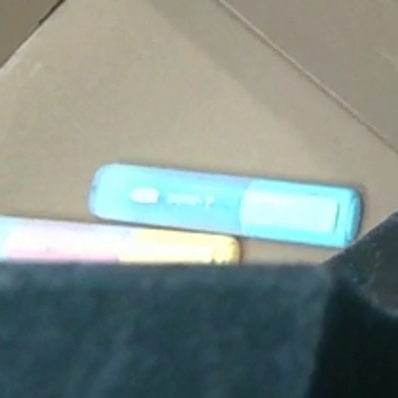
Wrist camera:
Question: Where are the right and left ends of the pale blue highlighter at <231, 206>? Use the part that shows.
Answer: <359, 222> and <91, 188>

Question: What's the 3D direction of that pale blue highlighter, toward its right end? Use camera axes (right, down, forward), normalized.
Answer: (0.84, 0.14, -0.53)

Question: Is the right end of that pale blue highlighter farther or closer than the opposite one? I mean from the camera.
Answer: closer

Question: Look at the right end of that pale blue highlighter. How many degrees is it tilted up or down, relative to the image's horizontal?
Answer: 7 deg down

